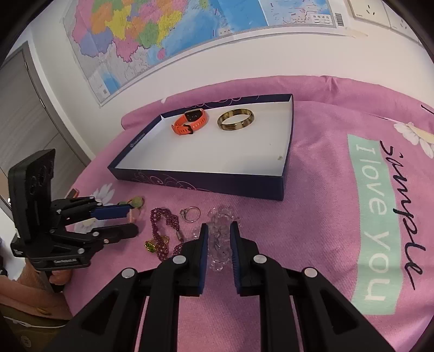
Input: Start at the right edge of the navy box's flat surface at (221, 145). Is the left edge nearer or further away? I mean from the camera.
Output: Further away.
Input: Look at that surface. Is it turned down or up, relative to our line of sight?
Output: Up.
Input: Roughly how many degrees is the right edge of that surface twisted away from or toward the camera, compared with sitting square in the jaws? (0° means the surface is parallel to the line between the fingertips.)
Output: 19 degrees toward.
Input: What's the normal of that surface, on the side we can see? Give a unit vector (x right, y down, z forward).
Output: x=-0.33, y=-0.67, z=-0.67
